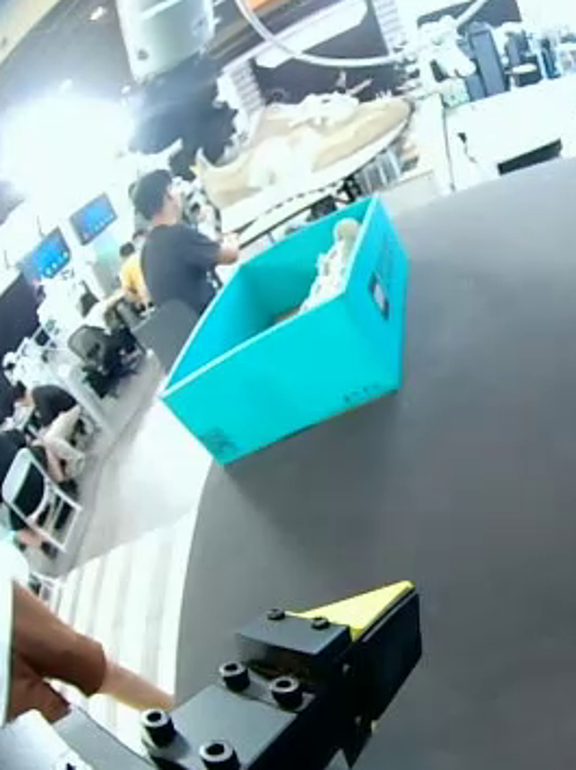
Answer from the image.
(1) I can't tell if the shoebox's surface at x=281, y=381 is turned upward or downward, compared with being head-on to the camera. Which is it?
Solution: downward
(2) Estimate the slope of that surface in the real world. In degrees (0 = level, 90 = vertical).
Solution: 89°
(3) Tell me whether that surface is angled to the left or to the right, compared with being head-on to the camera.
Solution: to the left
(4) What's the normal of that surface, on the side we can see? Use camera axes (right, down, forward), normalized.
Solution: [-0.18, 0.64, -0.74]
